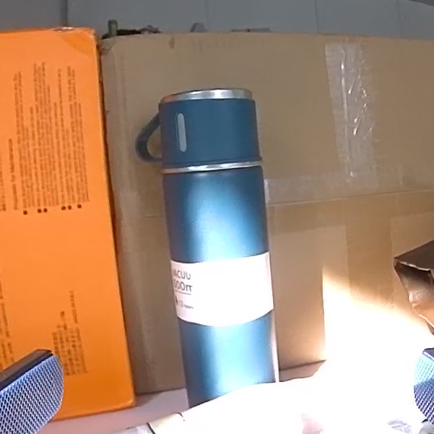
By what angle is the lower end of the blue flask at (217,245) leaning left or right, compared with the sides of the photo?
Right by 7°.
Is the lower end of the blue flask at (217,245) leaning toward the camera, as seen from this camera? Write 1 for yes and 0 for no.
0
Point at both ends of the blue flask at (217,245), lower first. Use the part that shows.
(238,400) and (198,90)
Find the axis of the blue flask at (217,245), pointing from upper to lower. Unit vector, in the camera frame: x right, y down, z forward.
x=0.13, y=0.99, z=0.09
